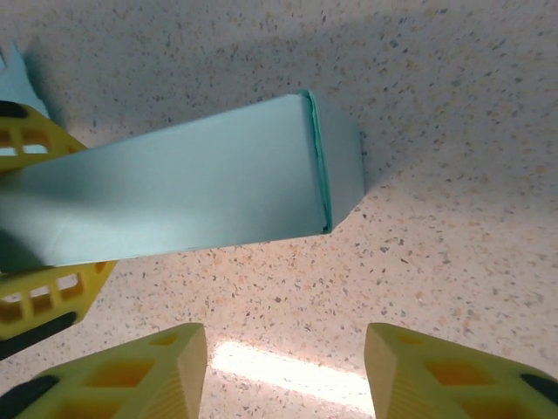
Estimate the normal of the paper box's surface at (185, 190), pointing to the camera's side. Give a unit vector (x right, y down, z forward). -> (-0.33, 0.16, -0.93)
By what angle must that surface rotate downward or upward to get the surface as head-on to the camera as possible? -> turn it 8° upward
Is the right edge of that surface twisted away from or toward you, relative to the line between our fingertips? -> toward me
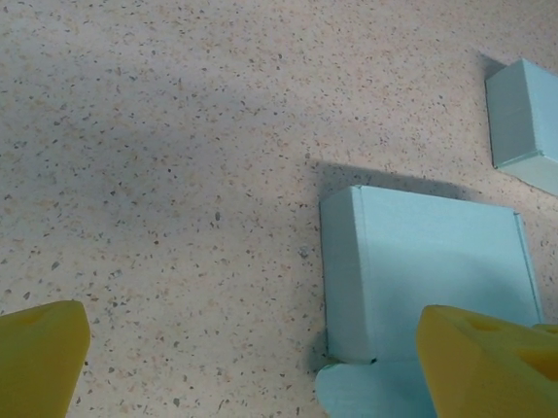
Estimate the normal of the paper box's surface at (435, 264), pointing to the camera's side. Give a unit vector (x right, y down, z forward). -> (0.43, -0.24, -0.87)
